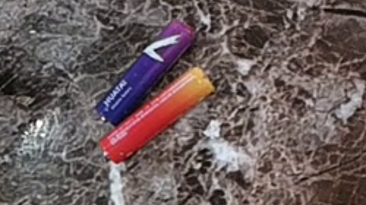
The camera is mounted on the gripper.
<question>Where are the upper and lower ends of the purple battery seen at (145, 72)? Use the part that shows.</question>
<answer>(187, 25) and (104, 119)</answer>
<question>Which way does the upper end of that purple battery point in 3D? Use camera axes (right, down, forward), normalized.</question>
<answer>(0.67, -0.74, 0.09)</answer>
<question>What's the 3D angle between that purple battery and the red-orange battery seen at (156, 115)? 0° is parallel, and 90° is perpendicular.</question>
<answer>11°.</answer>
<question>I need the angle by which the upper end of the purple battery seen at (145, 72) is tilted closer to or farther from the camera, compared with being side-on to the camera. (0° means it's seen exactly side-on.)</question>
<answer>5° farther.</answer>
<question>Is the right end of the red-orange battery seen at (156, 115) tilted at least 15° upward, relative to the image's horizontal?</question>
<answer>Yes.</answer>
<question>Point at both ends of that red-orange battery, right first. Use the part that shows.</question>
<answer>(207, 77) and (105, 154)</answer>
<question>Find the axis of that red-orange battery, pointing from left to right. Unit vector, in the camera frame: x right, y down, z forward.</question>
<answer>(0.80, -0.60, 0.04)</answer>
